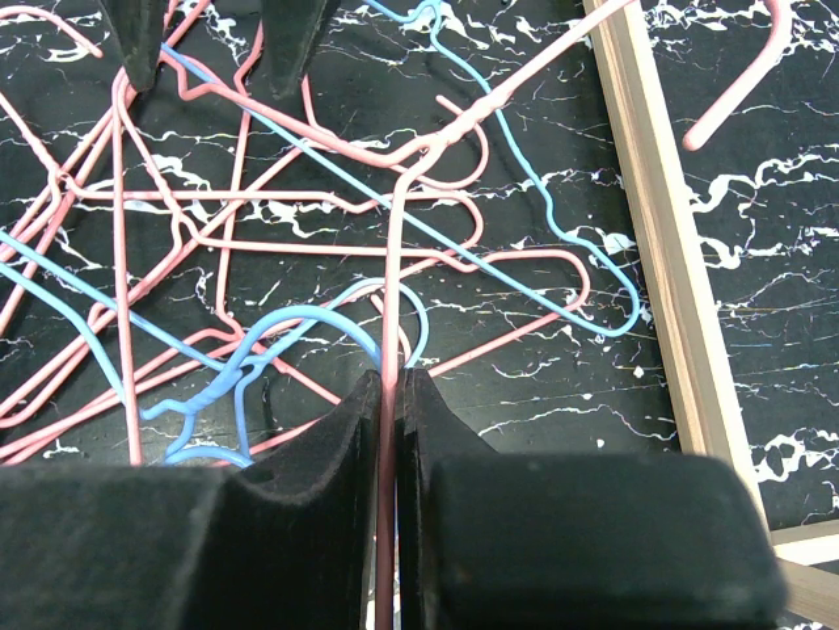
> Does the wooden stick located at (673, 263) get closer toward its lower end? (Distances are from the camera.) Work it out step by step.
Ends: lower (728, 516); upper (615, 11)
Axis, upper to lower (right, down, forward): [0.12, 0.97, -0.20]
Result: yes
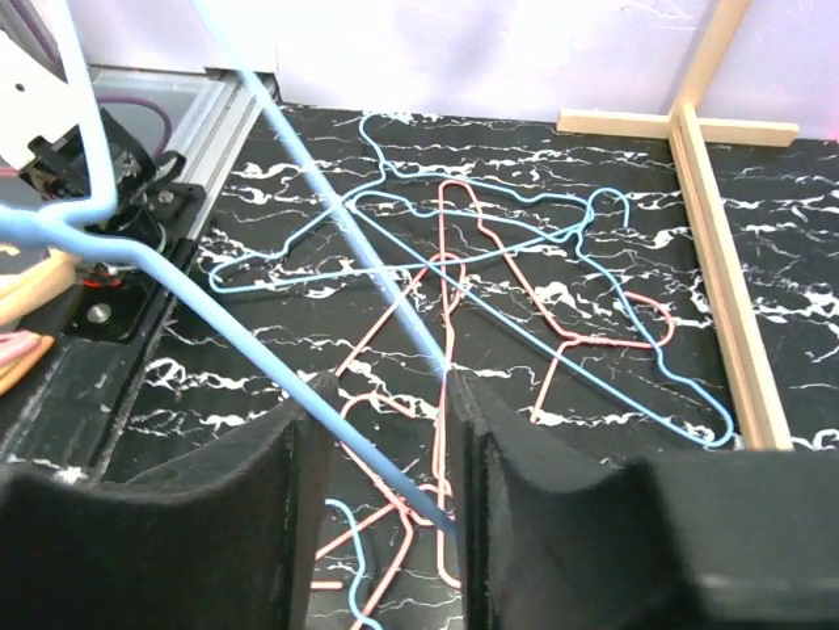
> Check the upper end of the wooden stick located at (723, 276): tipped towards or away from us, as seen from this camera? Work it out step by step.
Ends: upper (677, 107); lower (769, 451)
Axis, lower to upper (right, down, forward): [0.09, -0.84, 0.53]
Result: away
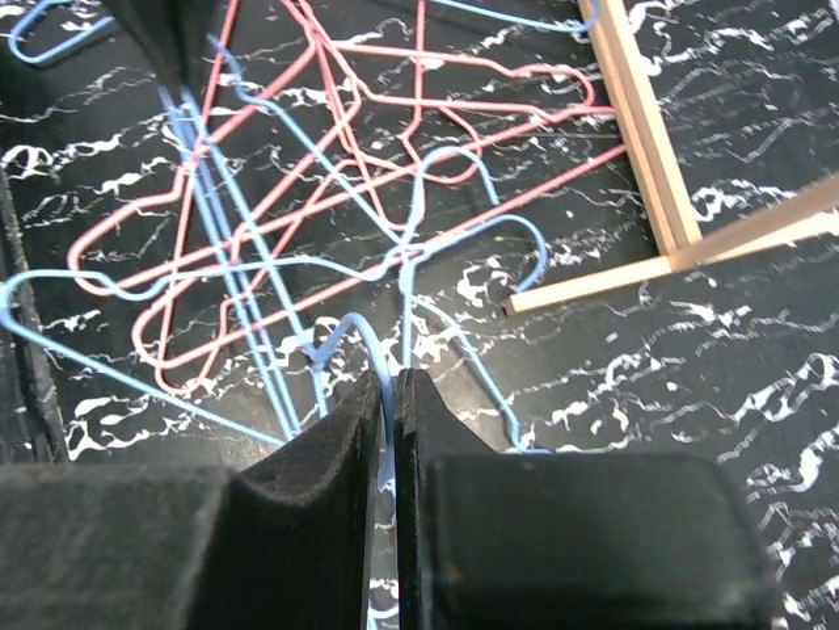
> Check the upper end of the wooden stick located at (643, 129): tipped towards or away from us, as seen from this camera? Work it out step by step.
Ends: upper (599, 1); lower (683, 248)
Axis, lower to upper (right, down, forward): [-0.25, -0.96, 0.14]
Result: away
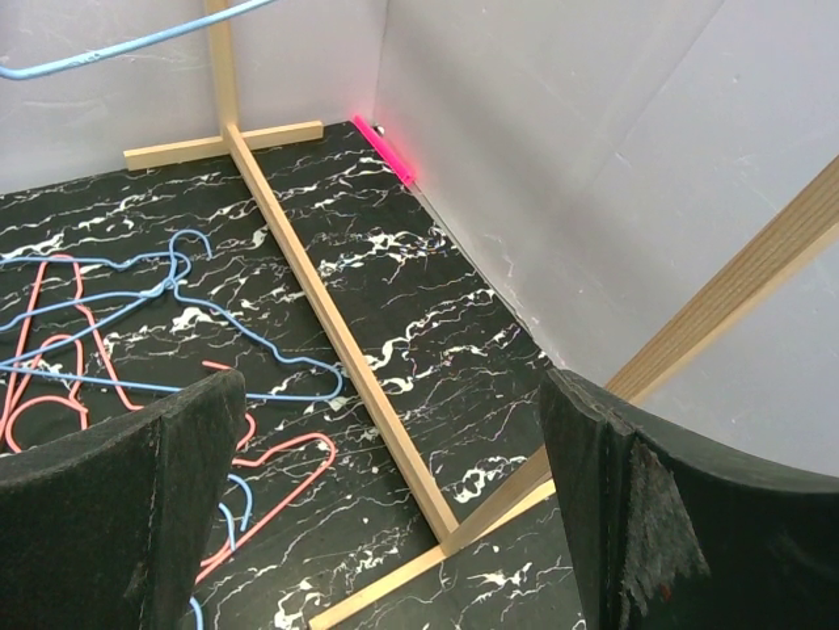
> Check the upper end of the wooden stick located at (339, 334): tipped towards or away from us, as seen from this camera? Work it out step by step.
Ends: upper (227, 125); lower (448, 535)
Axis, lower to upper (right, down, forward): [-0.49, -0.77, 0.42]
Result: away
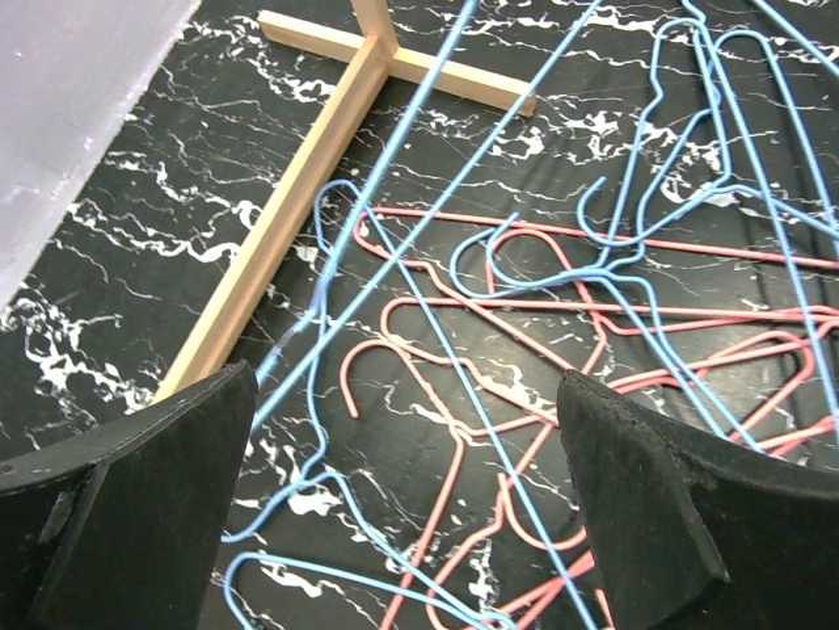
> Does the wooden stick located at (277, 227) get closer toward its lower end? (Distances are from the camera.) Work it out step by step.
Ends: lower (174, 409); upper (383, 42)
Axis, upper to lower (right, down, forward): [-0.44, 0.88, -0.17]
Result: yes
